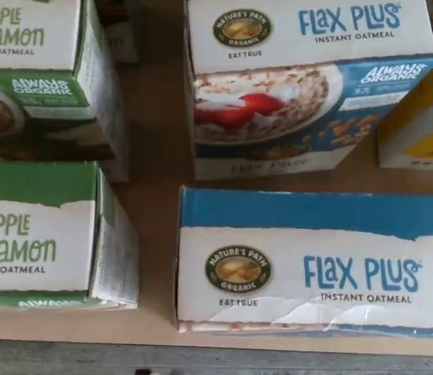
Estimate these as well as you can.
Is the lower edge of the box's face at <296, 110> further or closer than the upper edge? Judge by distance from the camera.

further

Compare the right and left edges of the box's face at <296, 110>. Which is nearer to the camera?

left

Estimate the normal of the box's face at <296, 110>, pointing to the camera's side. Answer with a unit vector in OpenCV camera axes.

x=0.10, y=0.96, z=-0.26

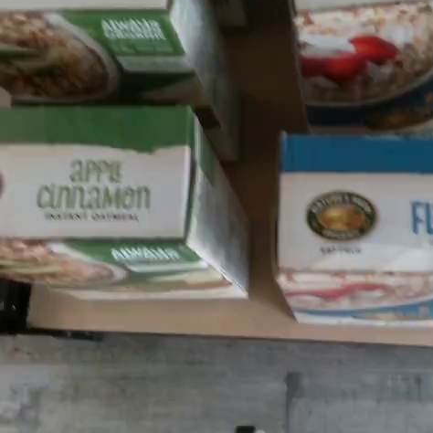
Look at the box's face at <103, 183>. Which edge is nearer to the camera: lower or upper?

lower

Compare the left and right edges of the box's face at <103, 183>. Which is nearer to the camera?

right

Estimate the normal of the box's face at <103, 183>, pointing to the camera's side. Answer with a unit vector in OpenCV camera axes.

x=-0.17, y=-0.26, z=-0.95

